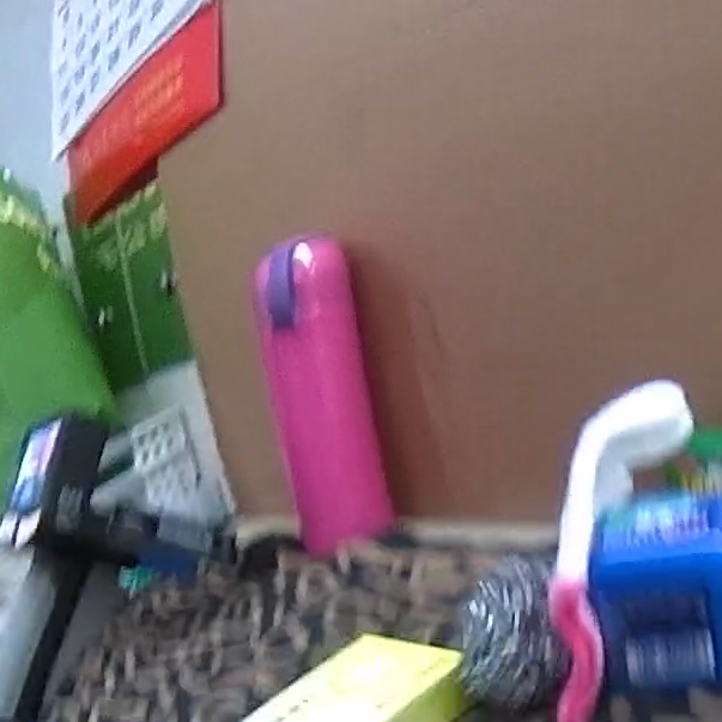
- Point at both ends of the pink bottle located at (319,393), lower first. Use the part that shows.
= (344,549) and (304,236)
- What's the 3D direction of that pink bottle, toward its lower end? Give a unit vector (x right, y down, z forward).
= (0.16, 0.98, 0.15)
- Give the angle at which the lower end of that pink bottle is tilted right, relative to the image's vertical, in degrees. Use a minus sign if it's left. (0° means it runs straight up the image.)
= 7
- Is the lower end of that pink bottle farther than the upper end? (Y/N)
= Y
